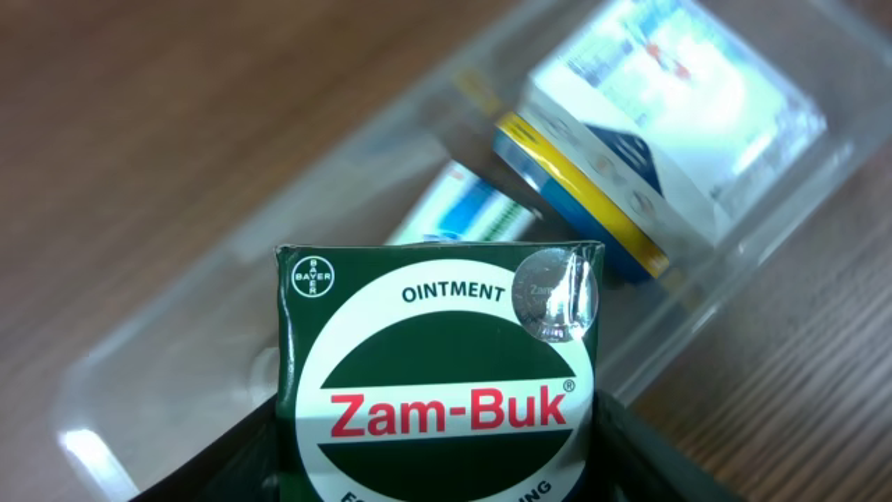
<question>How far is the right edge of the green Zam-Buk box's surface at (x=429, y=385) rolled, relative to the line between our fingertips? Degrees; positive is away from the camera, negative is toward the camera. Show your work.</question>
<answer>Normal (right, down, forward): (0.10, -0.05, -0.99)
Line between the fingertips: (1.00, 0.01, 0.00)
Result: 6</answer>
